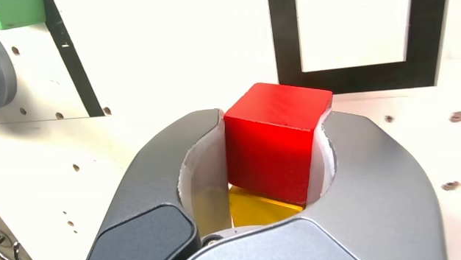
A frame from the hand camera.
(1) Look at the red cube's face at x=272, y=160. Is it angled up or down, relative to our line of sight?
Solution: Down
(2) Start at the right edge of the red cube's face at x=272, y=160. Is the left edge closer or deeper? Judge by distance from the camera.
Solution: Deeper
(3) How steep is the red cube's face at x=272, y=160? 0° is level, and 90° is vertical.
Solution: 6°
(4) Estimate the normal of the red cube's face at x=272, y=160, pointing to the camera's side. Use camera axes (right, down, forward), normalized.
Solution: x=-0.38, y=0.44, z=-0.81
